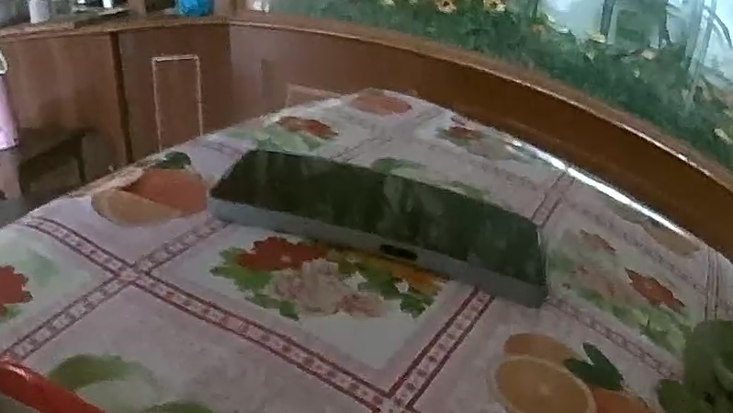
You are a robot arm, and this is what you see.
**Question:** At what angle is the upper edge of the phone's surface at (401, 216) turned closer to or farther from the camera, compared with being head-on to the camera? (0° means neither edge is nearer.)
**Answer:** Farther by 62°.

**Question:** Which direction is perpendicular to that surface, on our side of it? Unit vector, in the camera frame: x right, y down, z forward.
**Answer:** [0.16, -0.87, -0.46]

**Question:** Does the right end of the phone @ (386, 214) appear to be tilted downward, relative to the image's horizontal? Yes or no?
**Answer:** Yes.

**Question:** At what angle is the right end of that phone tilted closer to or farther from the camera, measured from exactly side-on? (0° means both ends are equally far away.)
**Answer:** Closer by 4°.

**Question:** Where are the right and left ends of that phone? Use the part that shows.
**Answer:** (554, 272) and (213, 178)

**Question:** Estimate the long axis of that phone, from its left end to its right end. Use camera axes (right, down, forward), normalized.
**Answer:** [0.97, 0.23, -0.10]

